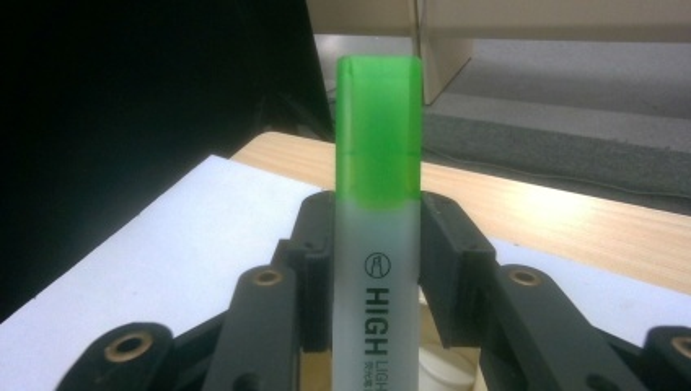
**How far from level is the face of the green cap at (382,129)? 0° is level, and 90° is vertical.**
47 degrees

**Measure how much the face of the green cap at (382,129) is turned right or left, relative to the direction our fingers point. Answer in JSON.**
{"direction": "left", "degrees": 3}

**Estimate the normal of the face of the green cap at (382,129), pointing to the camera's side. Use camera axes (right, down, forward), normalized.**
x=-0.04, y=0.03, z=-1.00

